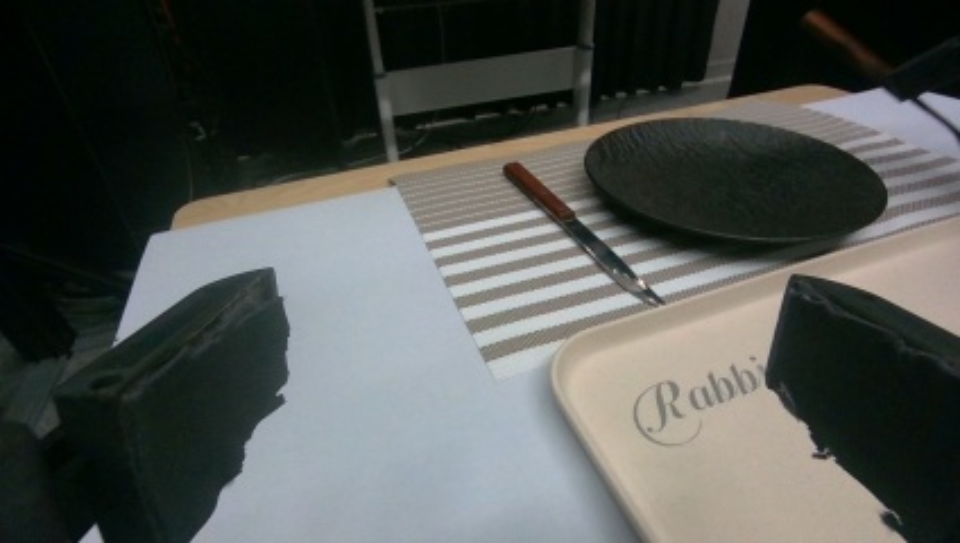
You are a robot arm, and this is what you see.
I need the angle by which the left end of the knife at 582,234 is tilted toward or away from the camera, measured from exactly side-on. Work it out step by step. Ends: left 508,163; right 657,308
Axis, right to left (right, down, forward): (-0.40, -0.58, 0.71)
Result: 43 deg away from the camera.
